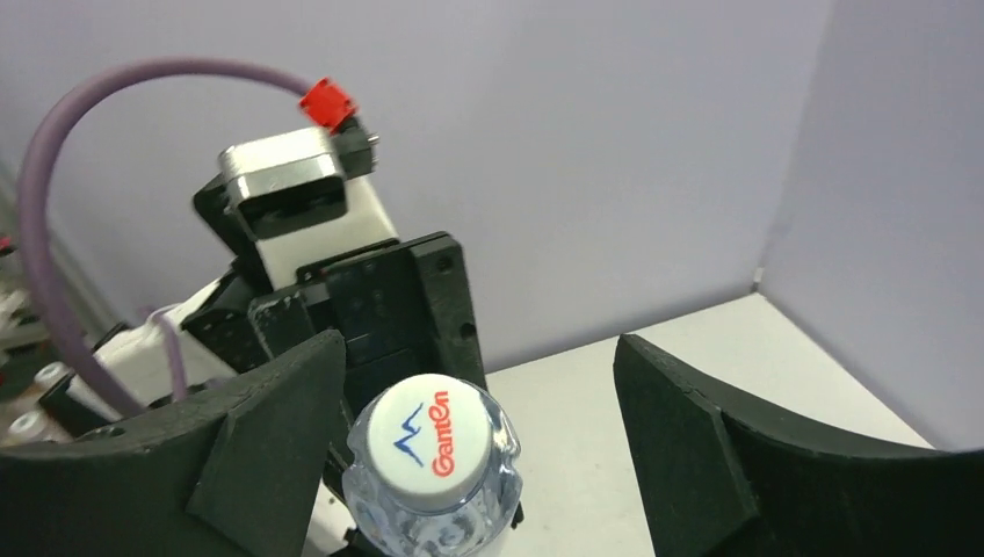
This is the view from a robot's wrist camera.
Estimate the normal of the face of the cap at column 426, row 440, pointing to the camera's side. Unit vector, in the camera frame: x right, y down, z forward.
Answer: (0.13, -0.51, -0.85)
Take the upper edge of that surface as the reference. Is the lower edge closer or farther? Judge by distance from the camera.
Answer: Closer.
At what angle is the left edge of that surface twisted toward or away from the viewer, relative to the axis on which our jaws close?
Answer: 7 deg toward.
